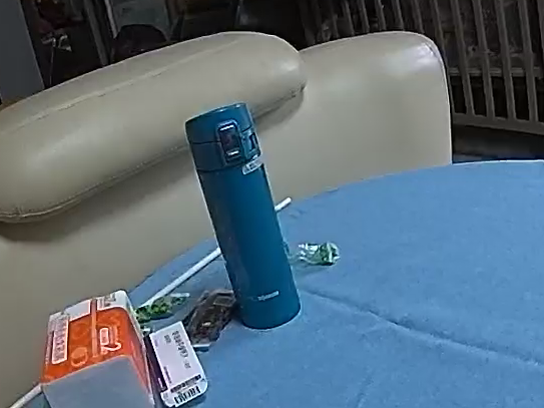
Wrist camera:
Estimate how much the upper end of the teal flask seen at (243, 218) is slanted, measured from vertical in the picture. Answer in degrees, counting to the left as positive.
15
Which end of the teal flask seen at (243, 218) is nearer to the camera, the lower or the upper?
The upper end
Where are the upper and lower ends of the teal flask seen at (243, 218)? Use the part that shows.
(215, 108) and (274, 328)
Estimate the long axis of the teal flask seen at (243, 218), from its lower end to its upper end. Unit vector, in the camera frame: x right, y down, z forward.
(-0.22, -0.89, -0.39)
